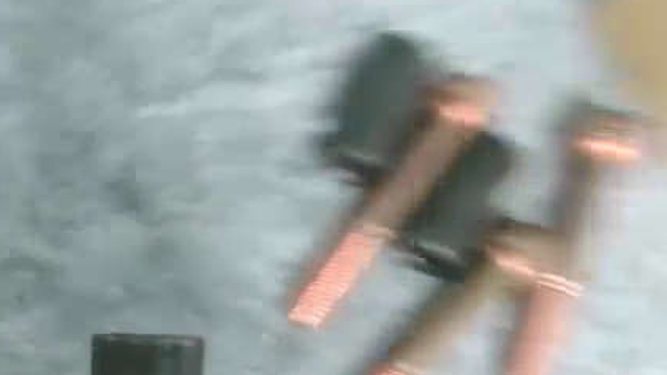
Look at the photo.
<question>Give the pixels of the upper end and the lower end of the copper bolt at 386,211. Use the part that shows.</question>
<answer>487,82 and 297,324</answer>
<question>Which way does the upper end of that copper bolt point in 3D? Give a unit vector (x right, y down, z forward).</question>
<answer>(0.59, -0.77, 0.24)</answer>
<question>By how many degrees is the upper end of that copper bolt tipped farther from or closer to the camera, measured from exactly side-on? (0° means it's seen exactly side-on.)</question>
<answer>15 deg farther</answer>
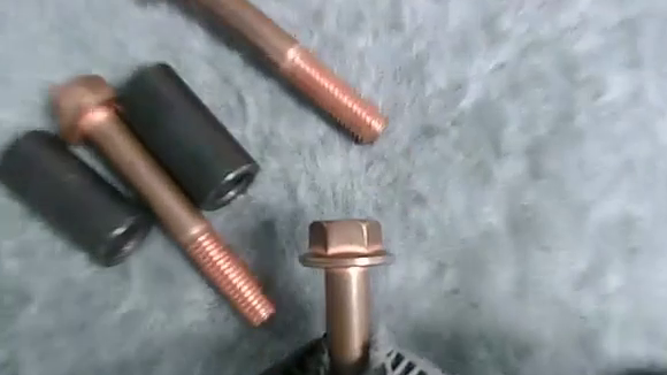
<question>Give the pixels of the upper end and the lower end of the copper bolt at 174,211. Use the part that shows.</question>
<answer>61,83 and 268,318</answer>
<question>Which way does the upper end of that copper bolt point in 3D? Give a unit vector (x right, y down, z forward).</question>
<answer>(-0.63, -0.78, 0.00)</answer>
